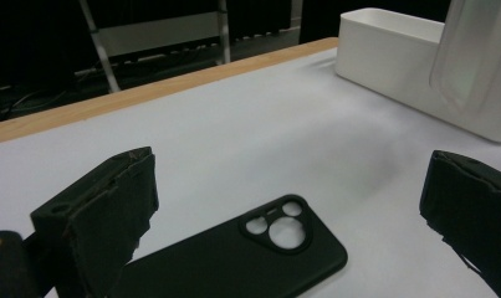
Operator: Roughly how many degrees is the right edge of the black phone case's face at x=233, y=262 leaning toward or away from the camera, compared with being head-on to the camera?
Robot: toward by 4 deg
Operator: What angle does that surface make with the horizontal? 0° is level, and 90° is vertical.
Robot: 1 deg
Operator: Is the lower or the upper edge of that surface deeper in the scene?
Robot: upper
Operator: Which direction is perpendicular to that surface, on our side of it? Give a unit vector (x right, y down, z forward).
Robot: (-0.01, -0.76, -0.66)
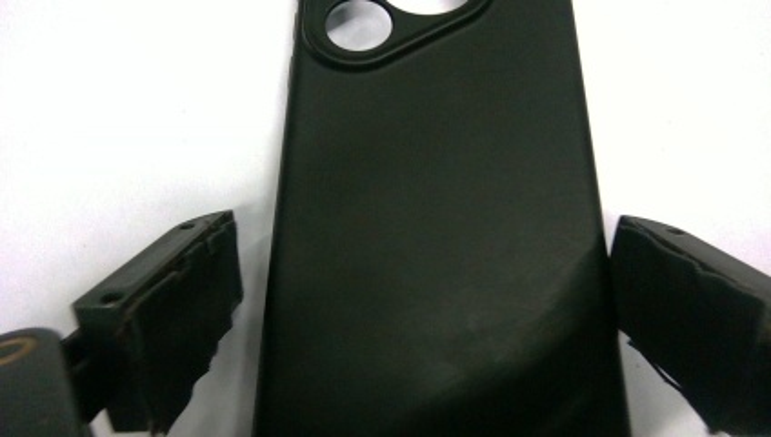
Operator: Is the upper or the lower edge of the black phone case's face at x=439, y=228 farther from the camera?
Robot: upper
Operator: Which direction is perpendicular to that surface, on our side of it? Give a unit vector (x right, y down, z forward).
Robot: (-0.04, -0.25, -0.97)
